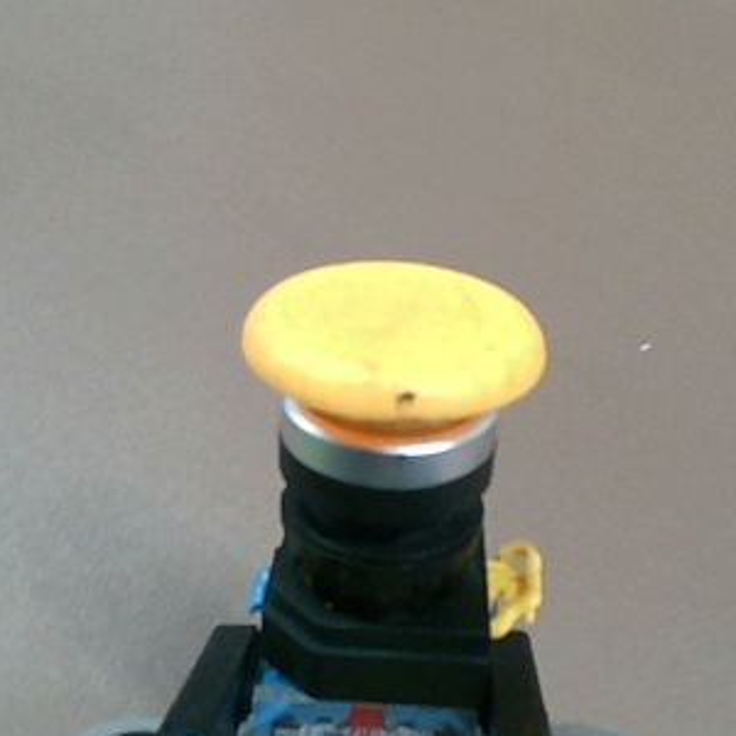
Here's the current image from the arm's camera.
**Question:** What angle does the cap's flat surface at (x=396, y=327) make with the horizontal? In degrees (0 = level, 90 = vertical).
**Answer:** 20°.

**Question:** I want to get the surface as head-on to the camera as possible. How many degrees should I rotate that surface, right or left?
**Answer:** Turn it left by 2°.

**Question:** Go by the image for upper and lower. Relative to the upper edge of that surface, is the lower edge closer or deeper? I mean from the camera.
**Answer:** Closer.

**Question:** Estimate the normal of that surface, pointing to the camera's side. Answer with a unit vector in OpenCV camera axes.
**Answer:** x=0.01, y=-0.83, z=-0.56

